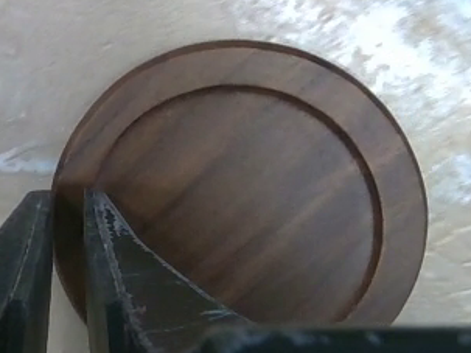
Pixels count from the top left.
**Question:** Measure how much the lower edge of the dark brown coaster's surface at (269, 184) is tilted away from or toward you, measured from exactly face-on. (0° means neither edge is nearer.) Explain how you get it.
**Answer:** Normal (right, down, forward): (0.00, 0.29, -0.96)
Result: 18 degrees away.

